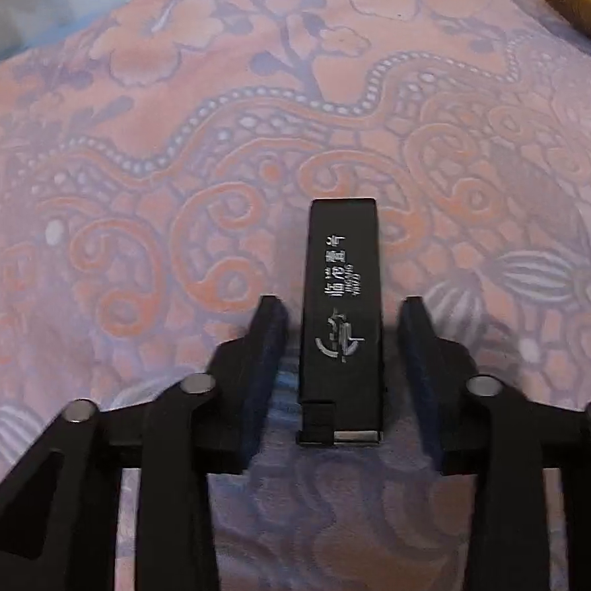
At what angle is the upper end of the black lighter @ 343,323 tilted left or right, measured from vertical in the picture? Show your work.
Ends: upper 344,199; lower 342,445
Result: 1° right
